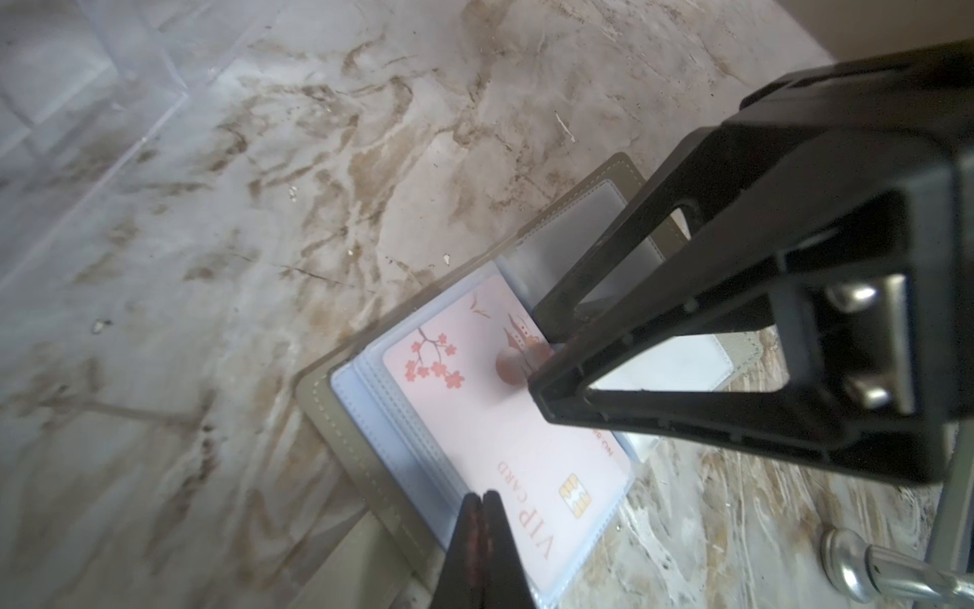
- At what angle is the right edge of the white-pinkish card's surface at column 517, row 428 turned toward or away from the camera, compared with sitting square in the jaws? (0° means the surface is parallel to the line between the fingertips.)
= 23° away from the camera
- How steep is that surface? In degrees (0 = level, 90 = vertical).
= 1°
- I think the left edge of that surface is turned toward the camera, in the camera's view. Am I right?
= yes
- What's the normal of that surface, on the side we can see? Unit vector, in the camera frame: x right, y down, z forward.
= x=0.41, y=-0.31, z=-0.86
